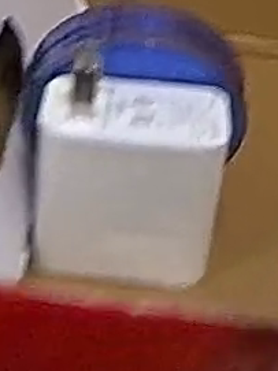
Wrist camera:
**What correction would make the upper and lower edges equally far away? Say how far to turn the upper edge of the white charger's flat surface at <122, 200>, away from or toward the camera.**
Turn it 39° away from the camera

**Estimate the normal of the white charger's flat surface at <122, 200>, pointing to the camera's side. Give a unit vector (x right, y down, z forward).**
x=-0.04, y=0.62, z=-0.79

